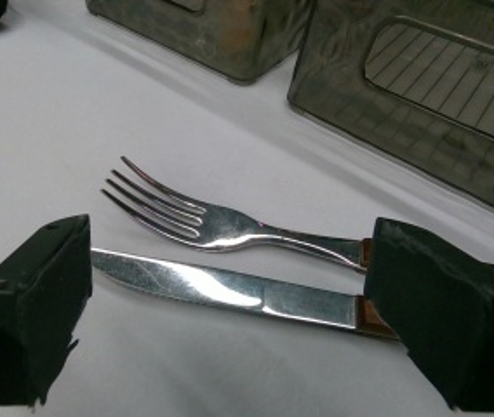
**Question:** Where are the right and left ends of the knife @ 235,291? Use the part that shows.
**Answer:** 398,322 and 89,263

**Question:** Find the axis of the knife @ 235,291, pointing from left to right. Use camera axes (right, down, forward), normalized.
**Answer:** [0.99, 0.16, 0.02]

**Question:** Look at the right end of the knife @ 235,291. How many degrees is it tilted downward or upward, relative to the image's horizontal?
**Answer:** 11 degrees down.

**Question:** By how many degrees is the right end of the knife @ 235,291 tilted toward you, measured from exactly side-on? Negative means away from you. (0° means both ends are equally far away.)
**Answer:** -1

